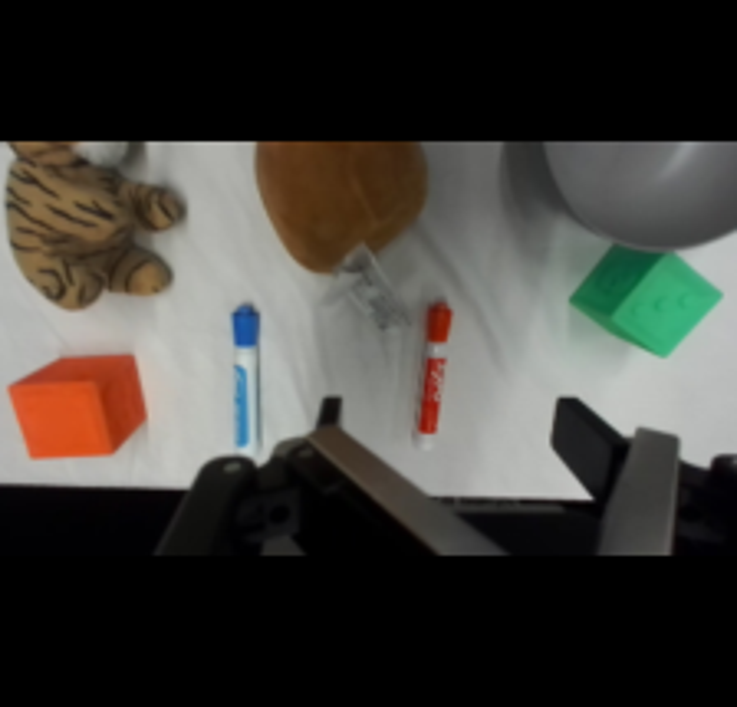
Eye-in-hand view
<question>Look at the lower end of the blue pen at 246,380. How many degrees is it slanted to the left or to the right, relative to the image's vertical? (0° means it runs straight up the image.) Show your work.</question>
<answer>Ends: lower 246,456; upper 246,307
Result: 0 degrees</answer>
